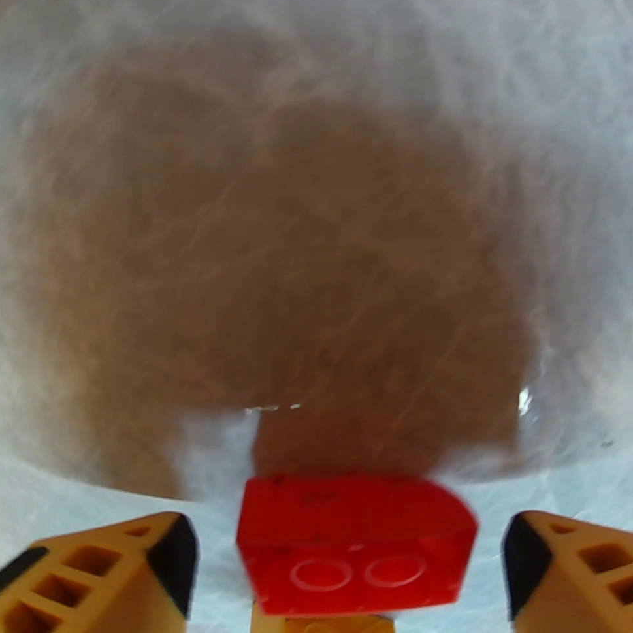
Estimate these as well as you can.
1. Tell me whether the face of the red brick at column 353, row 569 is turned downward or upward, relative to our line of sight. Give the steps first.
Normal (right, down, forward): [0.00, 0.27, -0.96]
Result: down
